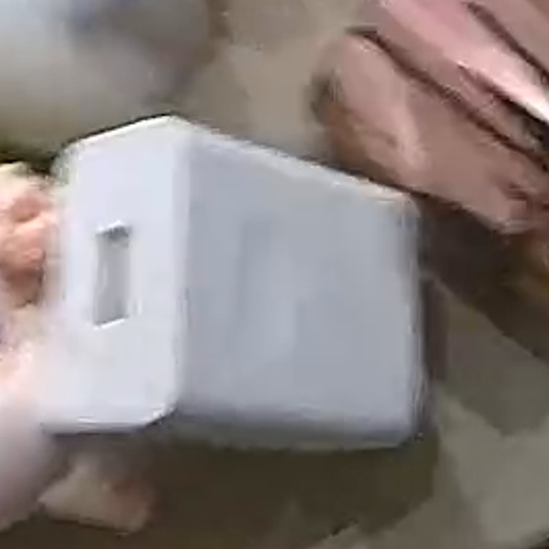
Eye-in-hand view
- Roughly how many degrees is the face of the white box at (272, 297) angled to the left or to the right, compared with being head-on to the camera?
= Right by 44°
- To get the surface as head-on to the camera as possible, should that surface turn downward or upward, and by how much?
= Turn it down by 13°
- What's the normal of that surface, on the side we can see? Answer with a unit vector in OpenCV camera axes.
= [0.68, -0.18, -0.71]
